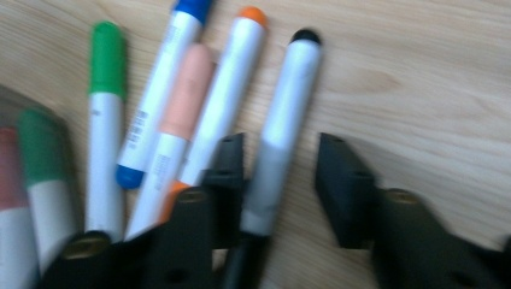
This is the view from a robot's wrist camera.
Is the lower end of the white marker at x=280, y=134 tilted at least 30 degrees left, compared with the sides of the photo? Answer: no
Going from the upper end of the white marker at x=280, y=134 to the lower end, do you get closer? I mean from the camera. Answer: yes
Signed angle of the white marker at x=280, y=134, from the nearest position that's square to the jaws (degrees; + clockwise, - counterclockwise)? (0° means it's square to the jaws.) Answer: 17
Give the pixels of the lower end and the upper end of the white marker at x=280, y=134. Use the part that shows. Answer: x=251, y=233 and x=310, y=30
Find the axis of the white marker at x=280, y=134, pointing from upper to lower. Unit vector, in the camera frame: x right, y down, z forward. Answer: [-0.28, 0.96, -0.09]
